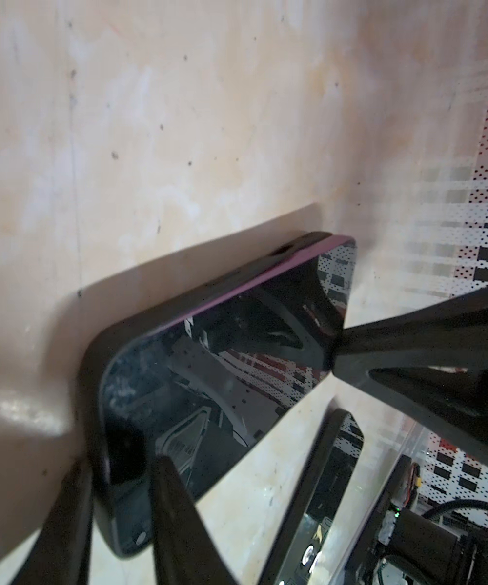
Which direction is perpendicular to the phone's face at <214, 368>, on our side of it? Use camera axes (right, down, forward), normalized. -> [0.82, 0.23, -0.53]
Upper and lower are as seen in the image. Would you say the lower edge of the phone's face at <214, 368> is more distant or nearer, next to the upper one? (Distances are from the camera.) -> more distant
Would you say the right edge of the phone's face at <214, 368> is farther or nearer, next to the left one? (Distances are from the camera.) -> farther
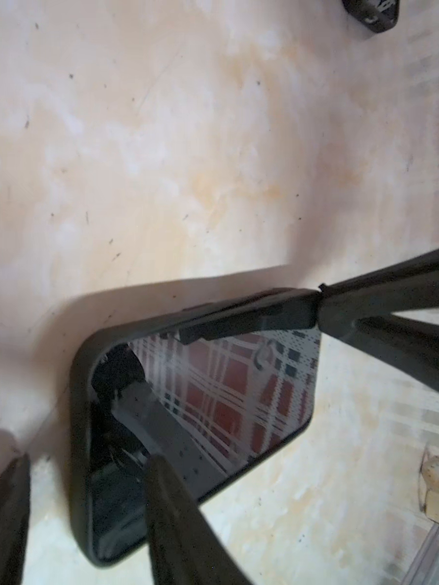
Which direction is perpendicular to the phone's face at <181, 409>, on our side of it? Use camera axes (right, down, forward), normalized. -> [0.82, 0.08, -0.56]
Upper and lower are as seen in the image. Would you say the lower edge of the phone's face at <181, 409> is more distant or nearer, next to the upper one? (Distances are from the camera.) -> more distant
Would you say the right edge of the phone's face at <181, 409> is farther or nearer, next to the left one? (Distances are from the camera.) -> farther
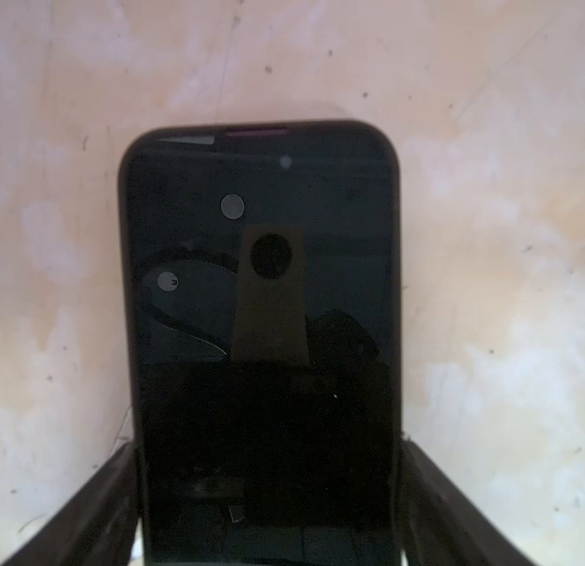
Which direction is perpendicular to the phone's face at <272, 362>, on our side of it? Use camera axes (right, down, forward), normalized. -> [0.08, 0.05, -1.00]
